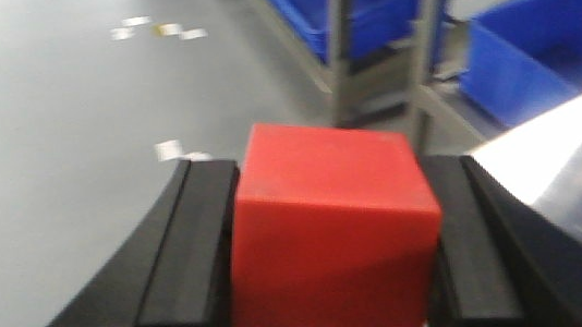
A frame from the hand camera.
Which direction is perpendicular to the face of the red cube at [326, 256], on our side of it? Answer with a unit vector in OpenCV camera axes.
x=-0.01, y=0.55, z=-0.83

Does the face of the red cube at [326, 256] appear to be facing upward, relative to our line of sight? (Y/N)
N

